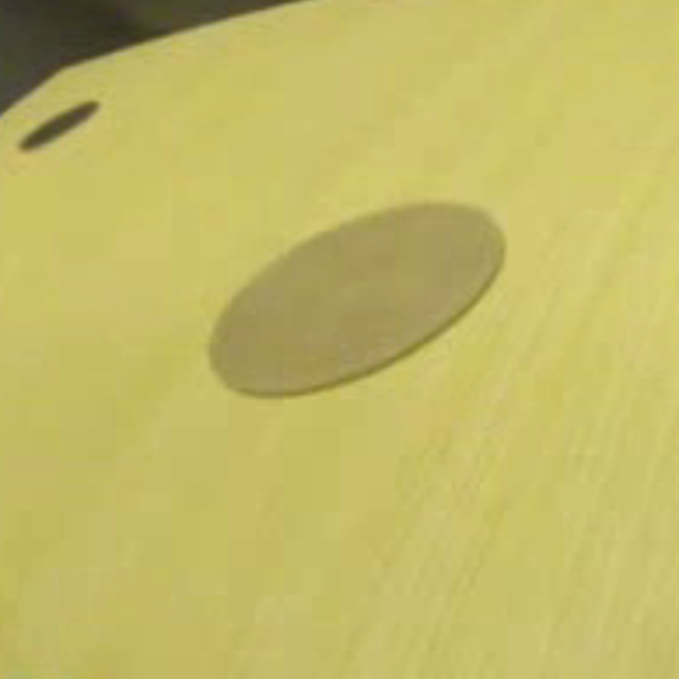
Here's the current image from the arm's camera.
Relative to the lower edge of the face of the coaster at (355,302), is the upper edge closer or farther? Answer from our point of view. Farther.
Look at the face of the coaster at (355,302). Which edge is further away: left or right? Left.
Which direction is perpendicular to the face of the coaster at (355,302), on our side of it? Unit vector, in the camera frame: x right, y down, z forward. [-0.40, -0.75, -0.53]
